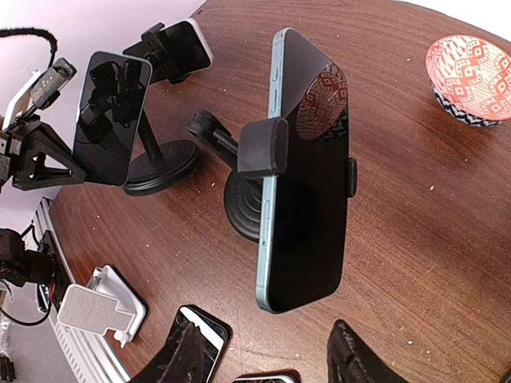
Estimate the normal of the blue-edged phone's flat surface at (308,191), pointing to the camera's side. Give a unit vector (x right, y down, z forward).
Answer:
x=0.70, y=0.00, z=-0.72
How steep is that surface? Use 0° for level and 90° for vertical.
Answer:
69 deg
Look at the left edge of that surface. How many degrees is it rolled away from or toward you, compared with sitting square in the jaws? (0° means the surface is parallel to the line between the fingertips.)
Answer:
46 deg toward
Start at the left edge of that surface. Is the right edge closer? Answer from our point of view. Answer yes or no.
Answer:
no
